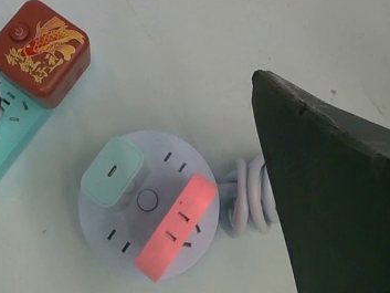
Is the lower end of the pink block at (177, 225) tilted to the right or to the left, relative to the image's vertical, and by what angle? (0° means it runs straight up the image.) Left by 33°
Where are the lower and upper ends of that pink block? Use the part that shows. (145, 274) and (207, 179)
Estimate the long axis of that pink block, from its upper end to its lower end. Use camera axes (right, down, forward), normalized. x=-0.57, y=0.81, z=-0.15
